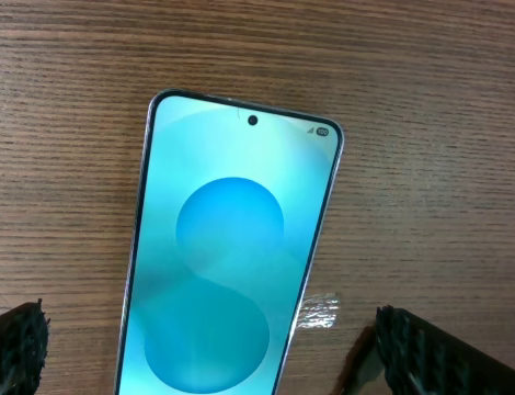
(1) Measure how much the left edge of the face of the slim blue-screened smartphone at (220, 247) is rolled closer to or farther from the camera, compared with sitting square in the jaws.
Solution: Closer by 8 degrees
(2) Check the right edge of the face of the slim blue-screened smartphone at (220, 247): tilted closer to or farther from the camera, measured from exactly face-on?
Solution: Farther
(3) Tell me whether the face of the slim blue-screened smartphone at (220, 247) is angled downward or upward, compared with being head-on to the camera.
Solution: Down
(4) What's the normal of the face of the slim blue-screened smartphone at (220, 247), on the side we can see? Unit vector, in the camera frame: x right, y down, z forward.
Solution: (0.25, 0.26, -0.93)
